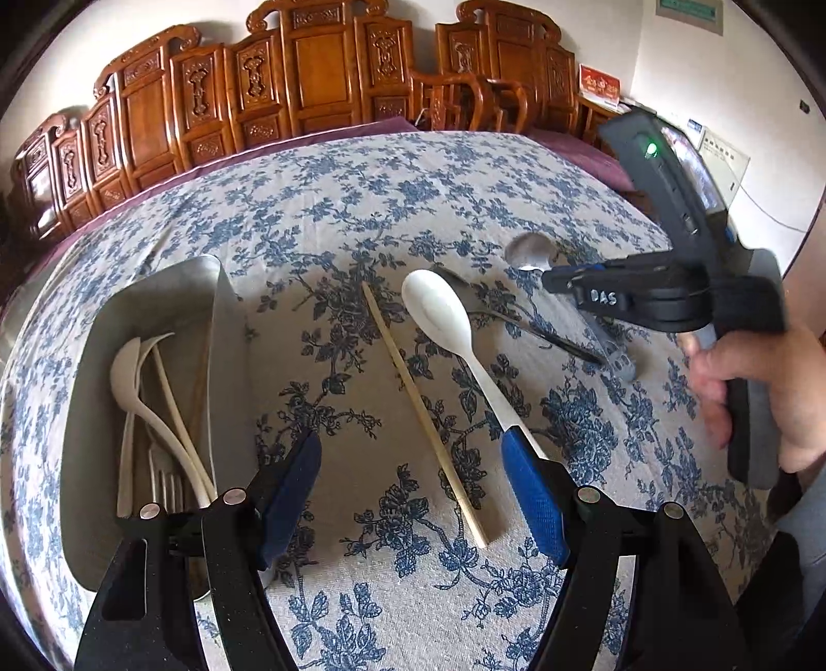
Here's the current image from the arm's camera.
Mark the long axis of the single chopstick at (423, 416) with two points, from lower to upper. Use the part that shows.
(486, 548) and (362, 282)
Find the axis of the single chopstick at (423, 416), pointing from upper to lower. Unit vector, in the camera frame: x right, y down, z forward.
(0.38, 0.72, -0.58)
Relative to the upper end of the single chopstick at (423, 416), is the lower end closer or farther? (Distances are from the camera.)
Closer
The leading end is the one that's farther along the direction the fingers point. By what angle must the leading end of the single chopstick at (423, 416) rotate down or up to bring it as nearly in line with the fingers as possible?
Turn it down by 39 degrees
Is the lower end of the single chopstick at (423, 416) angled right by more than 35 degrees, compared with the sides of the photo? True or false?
False
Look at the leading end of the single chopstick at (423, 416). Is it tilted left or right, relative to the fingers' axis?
Left
